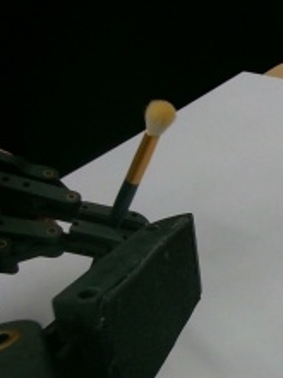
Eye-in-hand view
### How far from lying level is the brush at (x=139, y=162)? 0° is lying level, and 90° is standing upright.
43 deg

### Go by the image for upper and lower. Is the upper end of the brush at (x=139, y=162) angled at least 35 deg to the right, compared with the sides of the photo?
no

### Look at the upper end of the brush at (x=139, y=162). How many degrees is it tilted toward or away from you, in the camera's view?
toward me by 47 deg

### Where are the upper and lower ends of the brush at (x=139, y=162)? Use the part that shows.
(x=166, y=101) and (x=112, y=225)

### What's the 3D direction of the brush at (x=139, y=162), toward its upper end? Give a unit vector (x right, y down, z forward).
[0.26, -0.61, -0.75]

